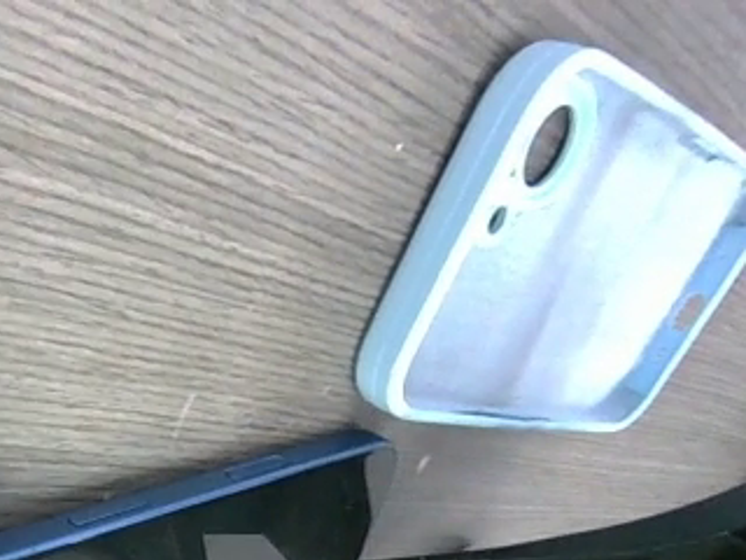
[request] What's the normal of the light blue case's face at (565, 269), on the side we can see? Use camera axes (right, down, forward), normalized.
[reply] [0.78, 0.34, -0.52]
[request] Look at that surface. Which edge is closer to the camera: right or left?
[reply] the left edge
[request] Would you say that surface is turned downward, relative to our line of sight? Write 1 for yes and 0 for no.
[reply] 1
